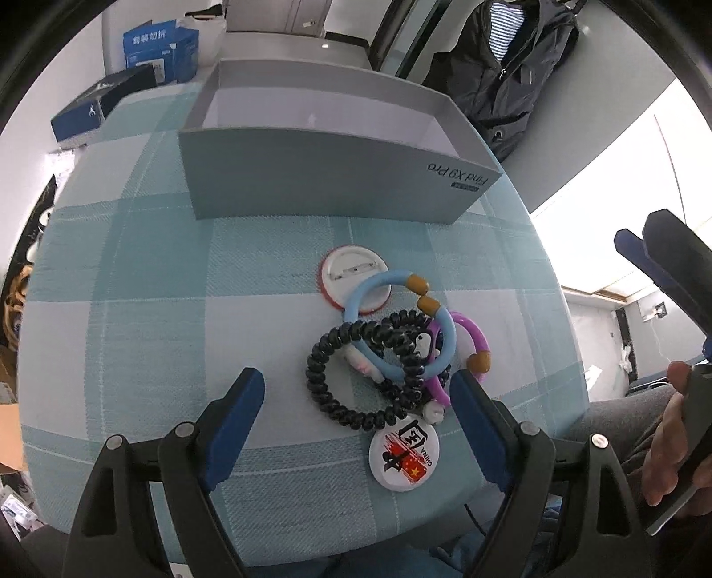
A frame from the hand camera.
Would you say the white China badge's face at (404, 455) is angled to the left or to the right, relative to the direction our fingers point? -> To the right.
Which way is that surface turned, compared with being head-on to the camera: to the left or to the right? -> To the right.
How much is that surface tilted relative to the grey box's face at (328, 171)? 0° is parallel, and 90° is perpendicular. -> 89°.
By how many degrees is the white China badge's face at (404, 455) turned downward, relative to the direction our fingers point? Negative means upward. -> -39
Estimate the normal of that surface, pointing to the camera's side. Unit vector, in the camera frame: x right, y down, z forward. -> (0.38, -0.41, -0.83)
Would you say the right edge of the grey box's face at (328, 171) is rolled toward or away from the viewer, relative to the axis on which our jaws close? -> Away from the viewer.
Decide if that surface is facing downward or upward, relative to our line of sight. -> Downward.
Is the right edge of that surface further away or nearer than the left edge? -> Further away.
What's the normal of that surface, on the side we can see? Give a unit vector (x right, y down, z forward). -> (0.18, 0.92, -0.35)
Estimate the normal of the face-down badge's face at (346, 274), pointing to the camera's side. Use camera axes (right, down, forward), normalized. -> (0.31, -0.36, -0.88)
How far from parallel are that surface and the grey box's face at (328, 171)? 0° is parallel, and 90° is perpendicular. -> 88°.
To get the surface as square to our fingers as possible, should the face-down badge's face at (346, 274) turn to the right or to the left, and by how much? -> Turn it to the left by 21°.
